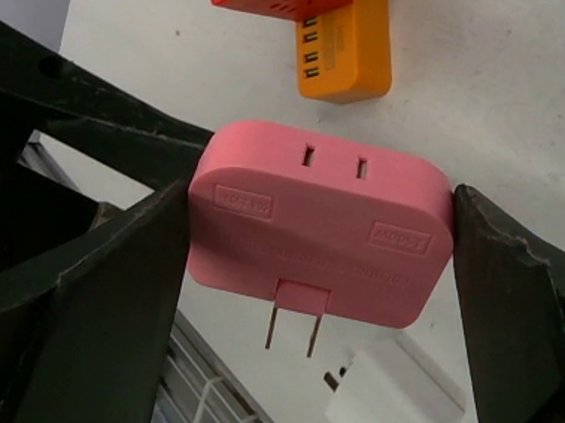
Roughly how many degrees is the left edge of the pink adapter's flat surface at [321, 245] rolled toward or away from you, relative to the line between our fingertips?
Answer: Away by 5°
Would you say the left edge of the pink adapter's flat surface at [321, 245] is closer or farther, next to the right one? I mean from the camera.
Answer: Farther
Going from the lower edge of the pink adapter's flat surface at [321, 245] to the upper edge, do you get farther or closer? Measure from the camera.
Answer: Closer
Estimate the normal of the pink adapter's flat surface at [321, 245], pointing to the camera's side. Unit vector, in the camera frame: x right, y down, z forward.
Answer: [-0.17, 0.74, -0.65]
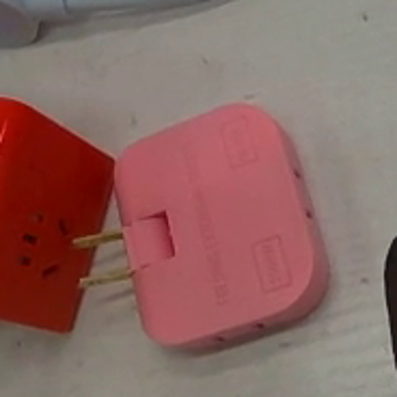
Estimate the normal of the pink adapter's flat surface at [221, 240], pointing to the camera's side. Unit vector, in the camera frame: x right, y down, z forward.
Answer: [-0.39, -0.24, -0.89]
